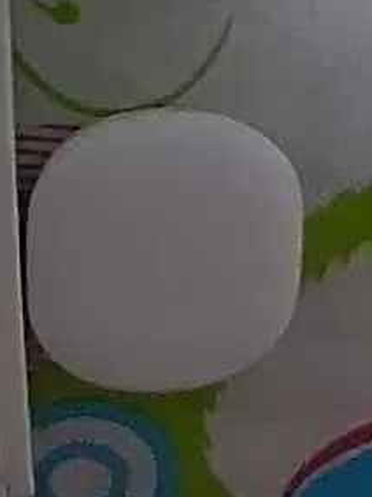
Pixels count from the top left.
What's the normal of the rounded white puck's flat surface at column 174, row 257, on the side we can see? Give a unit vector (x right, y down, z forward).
(0.12, 0.30, -0.95)
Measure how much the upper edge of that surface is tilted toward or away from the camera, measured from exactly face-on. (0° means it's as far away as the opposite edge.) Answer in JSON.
{"direction": "toward", "degrees": 18}
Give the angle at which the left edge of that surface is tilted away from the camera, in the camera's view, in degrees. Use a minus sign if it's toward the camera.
-7
